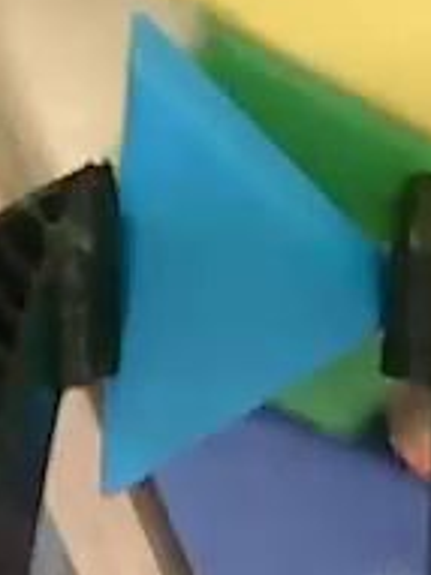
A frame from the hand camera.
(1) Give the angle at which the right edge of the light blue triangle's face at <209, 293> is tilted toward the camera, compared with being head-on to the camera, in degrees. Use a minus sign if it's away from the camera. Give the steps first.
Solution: Normal (right, down, forward): x=-0.07, y=0.56, z=-0.83
Result: 5
